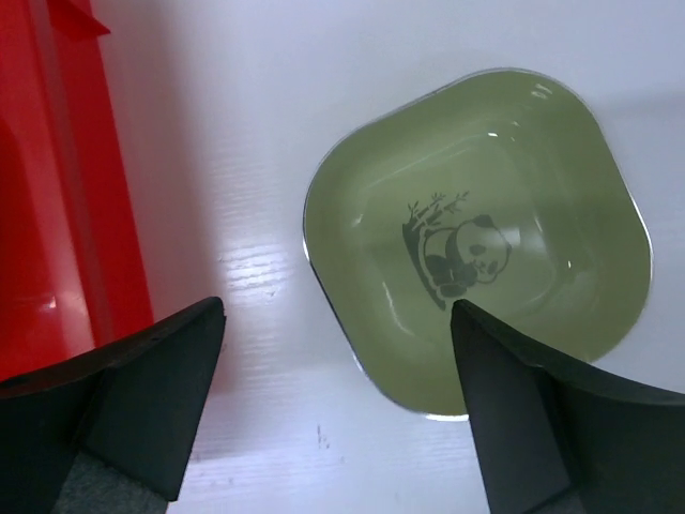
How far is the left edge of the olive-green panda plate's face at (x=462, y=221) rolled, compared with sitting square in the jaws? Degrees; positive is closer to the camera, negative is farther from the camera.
0

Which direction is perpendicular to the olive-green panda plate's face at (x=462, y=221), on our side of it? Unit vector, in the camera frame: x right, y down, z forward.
x=-0.04, y=0.06, z=-1.00

